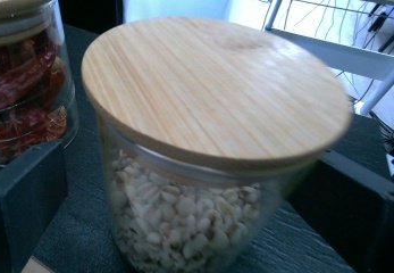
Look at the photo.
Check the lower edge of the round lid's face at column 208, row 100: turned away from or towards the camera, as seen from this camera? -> towards
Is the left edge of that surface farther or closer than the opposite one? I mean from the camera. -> closer
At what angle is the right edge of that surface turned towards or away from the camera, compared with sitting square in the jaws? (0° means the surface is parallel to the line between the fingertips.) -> away by 4 deg
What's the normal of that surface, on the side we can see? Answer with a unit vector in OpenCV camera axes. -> [0.19, -0.71, -0.68]
